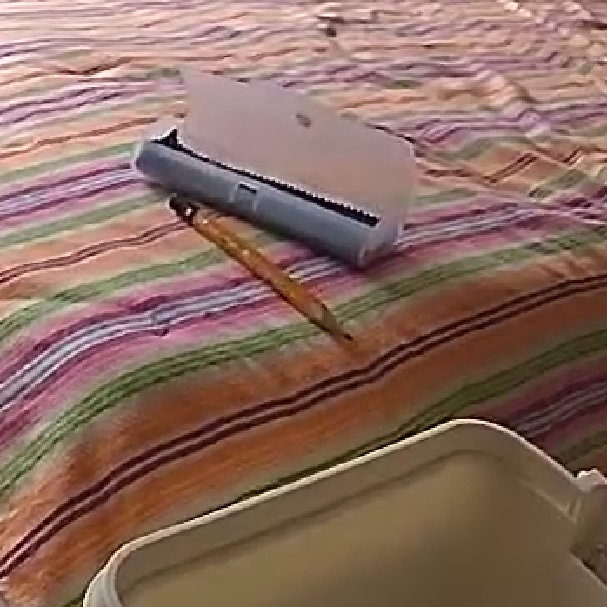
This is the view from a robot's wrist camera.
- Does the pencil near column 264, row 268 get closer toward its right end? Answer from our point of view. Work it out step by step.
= Ends: right column 352, row 341; left column 172, row 199
Axis, left to right (right, down, forward): [0.63, 0.48, -0.61]
Result: yes
